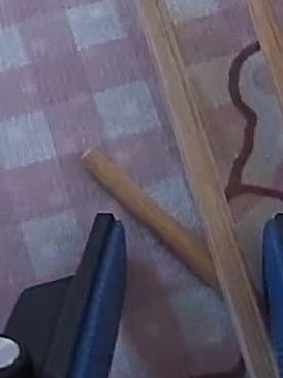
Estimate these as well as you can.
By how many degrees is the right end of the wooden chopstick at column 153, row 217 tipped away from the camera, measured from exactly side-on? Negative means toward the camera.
-6
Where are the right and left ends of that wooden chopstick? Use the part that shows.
column 222, row 281 and column 85, row 151
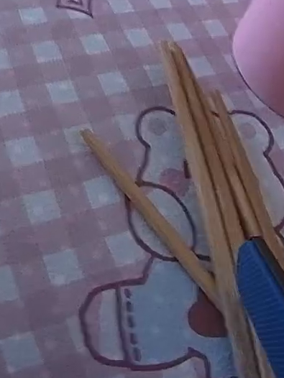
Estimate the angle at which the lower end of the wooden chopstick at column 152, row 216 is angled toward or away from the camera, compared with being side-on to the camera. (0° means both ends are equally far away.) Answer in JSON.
{"direction": "toward", "degrees": 10}
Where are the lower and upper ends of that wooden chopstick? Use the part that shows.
column 221, row 301 and column 83, row 130
